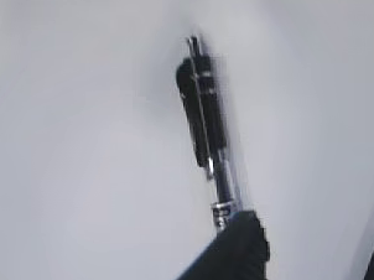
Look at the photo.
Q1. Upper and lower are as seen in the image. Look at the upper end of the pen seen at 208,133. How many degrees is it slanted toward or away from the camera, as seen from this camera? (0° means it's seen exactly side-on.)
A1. 1 degree toward the camera

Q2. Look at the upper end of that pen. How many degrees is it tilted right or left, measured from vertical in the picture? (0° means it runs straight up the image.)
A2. 12 degrees left

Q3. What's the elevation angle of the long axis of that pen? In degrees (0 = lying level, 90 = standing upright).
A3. 0 degrees

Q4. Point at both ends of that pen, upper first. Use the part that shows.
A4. 187,37 and 229,229

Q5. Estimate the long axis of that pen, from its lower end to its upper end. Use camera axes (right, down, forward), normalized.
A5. [-0.22, -0.98, -0.01]

